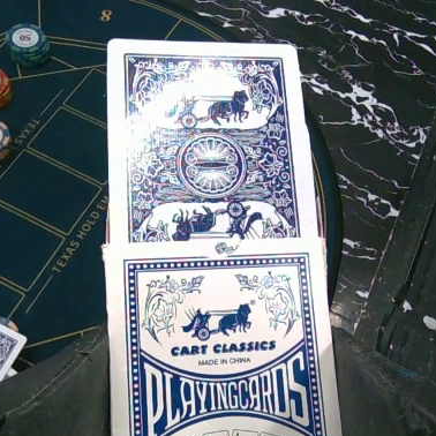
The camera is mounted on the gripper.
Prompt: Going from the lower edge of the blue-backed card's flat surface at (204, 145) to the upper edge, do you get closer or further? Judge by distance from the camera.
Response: further

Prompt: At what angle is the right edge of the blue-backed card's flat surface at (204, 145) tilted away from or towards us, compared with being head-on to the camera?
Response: 4° away

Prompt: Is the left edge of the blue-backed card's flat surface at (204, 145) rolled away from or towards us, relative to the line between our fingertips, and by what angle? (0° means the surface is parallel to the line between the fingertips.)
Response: 6° towards

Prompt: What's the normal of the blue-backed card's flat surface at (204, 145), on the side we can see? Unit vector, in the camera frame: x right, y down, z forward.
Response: x=0.09, y=-0.35, z=-0.93

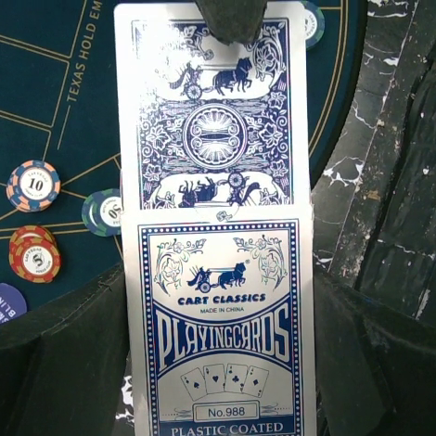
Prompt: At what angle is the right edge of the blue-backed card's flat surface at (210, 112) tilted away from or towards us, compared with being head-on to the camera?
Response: 0°

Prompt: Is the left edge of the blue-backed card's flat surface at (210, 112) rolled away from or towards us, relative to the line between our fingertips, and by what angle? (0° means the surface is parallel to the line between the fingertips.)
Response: 2° towards

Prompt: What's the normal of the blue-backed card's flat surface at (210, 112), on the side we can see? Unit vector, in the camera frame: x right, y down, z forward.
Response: x=0.02, y=0.02, z=-1.00

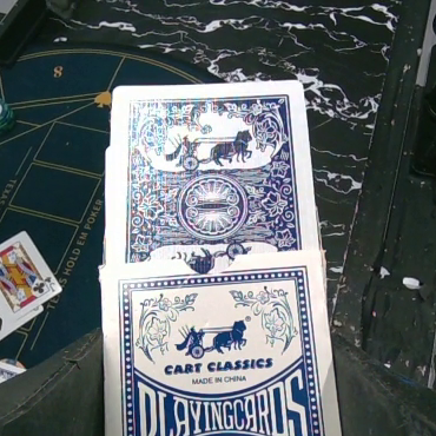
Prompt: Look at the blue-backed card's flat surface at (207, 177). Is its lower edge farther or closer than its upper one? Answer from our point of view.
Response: closer

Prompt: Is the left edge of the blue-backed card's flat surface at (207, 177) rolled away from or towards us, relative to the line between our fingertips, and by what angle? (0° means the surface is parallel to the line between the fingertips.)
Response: 2° away

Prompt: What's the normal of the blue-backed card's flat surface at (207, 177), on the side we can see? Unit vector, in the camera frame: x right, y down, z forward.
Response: x=-0.04, y=-0.41, z=-0.91

